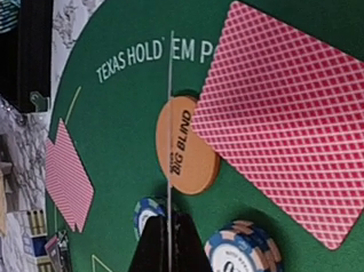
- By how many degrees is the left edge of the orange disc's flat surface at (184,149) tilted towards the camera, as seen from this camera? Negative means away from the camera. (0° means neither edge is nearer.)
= -53
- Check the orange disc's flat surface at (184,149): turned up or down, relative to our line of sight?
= Down.
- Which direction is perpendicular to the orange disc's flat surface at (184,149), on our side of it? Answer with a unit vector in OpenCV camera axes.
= x=-0.80, y=0.12, z=-0.59
